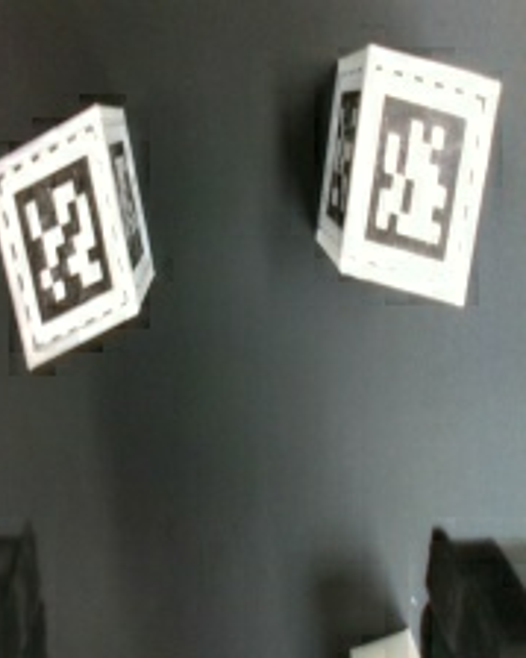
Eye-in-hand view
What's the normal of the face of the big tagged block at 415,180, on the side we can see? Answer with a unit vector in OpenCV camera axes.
x=0.08, y=0.24, z=-0.97
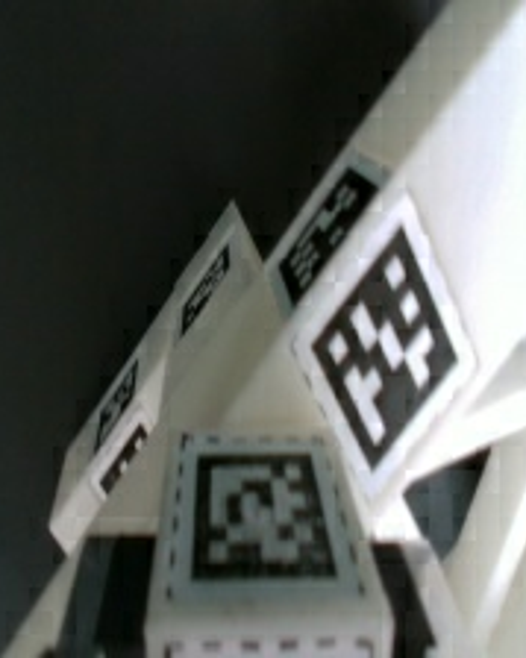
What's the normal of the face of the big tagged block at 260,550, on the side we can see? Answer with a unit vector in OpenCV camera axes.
x=0.02, y=-0.95, z=-0.31
